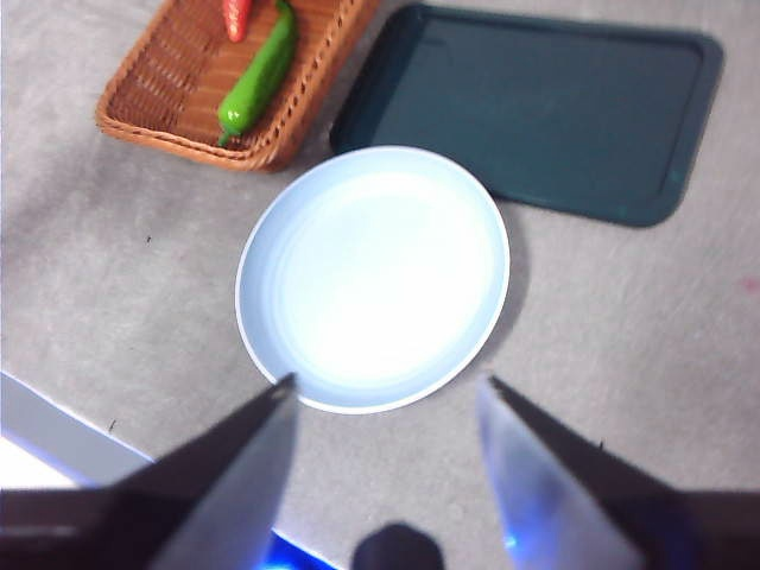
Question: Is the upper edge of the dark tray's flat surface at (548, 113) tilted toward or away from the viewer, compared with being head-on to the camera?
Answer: away

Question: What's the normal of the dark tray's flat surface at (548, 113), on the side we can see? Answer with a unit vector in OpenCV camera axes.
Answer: (-0.29, -0.36, -0.89)

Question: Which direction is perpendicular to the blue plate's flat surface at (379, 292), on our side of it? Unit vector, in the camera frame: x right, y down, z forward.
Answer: (-0.28, -0.35, -0.89)

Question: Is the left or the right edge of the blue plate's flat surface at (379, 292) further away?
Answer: left

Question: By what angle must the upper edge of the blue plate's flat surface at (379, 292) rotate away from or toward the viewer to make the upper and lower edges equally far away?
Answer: turn it toward the viewer by 21 deg

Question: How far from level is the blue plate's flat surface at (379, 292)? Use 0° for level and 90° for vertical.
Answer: 1 deg

